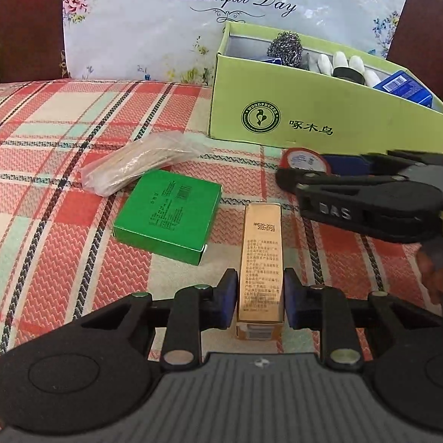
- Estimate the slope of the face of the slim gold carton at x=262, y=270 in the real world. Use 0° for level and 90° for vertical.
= 13°
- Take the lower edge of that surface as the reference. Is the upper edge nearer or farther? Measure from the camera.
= farther
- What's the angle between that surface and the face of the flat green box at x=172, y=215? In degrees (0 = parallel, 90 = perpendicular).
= 13°
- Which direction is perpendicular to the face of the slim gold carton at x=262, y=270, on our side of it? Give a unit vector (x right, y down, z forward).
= x=-0.12, y=-0.63, z=-0.76
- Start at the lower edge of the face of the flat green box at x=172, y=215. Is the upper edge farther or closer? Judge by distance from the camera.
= farther
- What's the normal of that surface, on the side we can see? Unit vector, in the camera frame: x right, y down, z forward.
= x=0.10, y=-0.60, z=-0.79
